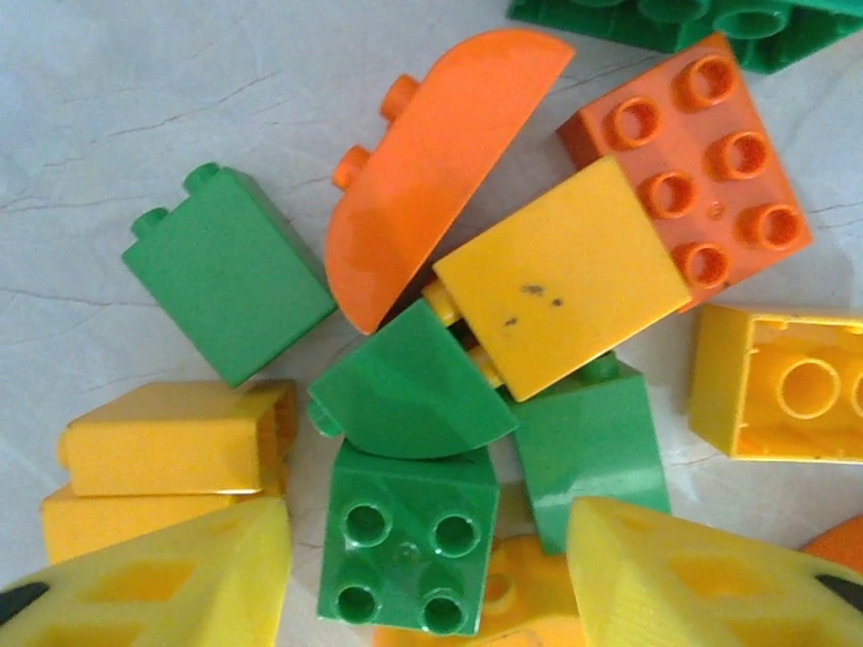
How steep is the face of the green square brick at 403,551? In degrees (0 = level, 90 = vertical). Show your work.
Normal (right, down, forward): (-0.01, 0.10, -0.99)
Up: (0.01, 0.15, -0.99)
Result: 3°
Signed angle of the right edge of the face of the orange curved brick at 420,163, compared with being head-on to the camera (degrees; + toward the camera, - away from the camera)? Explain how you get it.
Normal (right, down, forward): (0.01, 0.15, -0.99)
Result: 1
